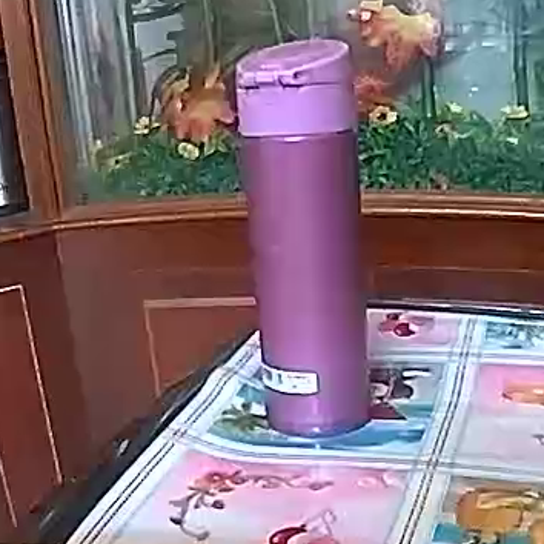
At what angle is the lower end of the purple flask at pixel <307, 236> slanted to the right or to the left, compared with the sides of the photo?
3° to the right
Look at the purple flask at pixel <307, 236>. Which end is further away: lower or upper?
The lower end
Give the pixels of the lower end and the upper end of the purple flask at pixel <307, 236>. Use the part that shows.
<315, 436> and <297, 40>
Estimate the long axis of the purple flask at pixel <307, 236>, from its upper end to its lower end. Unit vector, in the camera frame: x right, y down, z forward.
[0.05, 0.97, 0.23]
